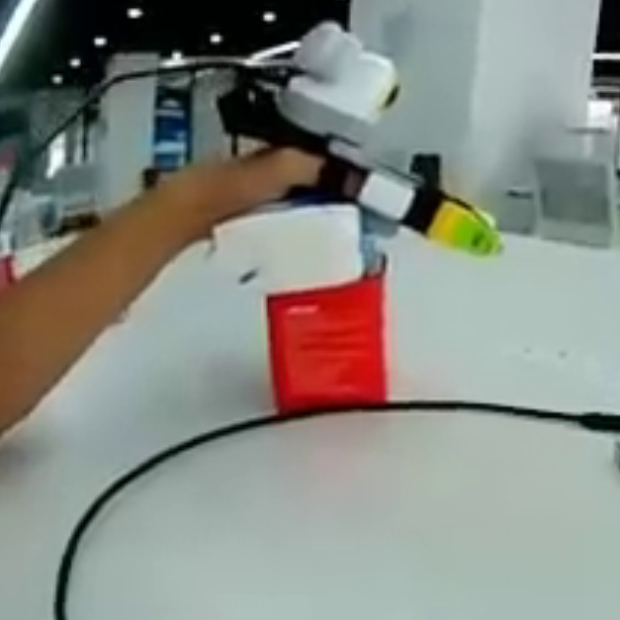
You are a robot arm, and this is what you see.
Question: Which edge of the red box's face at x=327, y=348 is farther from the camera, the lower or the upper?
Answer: Lower

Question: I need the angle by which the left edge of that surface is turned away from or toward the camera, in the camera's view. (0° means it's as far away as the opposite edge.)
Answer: Away by 3°

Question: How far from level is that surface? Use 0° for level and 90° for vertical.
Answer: 89°

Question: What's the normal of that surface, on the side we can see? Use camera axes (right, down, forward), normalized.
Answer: x=-0.09, y=0.25, z=-0.96

